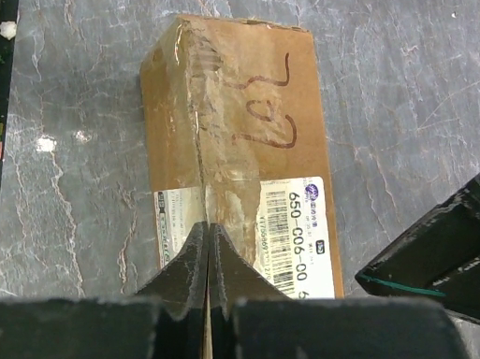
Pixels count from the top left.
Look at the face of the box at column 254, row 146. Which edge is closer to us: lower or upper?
Lower.

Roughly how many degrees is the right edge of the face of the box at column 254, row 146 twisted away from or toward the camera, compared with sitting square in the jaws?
Away by 23 degrees.

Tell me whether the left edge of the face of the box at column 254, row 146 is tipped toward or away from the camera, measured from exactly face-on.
Toward.

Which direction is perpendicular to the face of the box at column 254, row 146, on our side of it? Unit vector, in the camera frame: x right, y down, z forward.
(0.45, -0.09, -0.89)

